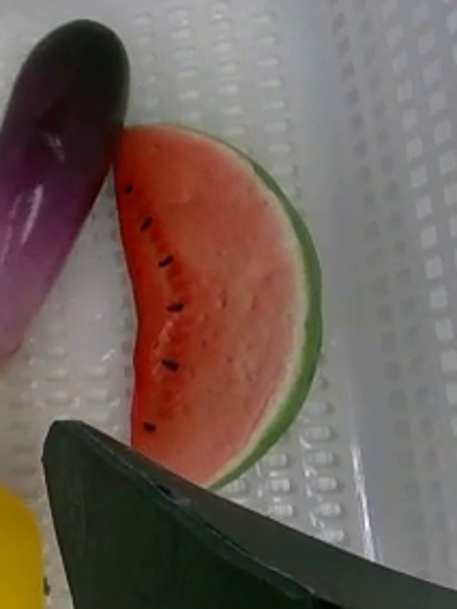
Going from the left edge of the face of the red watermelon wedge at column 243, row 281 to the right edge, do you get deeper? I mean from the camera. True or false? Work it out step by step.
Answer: Normal (right, down, forward): [-0.19, -0.14, -0.97]
Result: false
